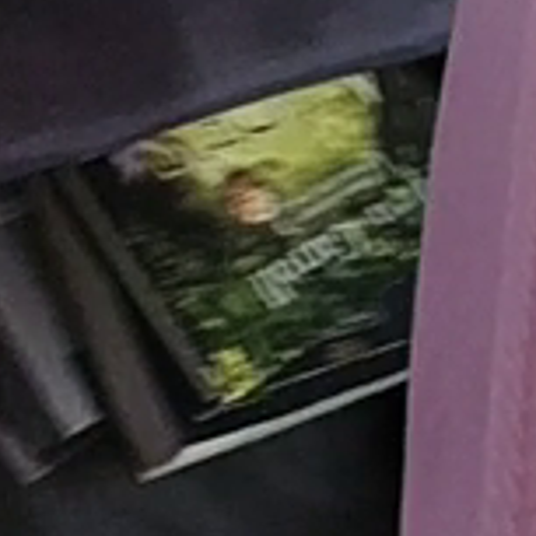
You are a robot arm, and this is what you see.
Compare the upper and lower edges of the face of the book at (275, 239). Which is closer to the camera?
The lower edge.
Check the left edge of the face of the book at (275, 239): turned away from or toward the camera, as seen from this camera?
Toward the camera.
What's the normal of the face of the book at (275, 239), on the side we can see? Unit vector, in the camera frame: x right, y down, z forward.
(0.54, -0.45, -0.71)
